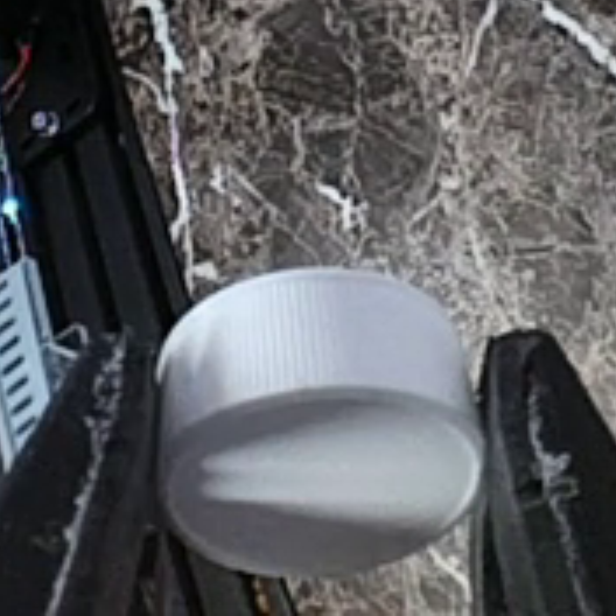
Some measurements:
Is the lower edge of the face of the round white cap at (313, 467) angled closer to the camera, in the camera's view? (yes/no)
No
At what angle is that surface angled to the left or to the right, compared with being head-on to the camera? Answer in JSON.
{"direction": "right", "degrees": 4}
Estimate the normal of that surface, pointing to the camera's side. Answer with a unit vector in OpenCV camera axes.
(0.04, 0.65, -0.75)
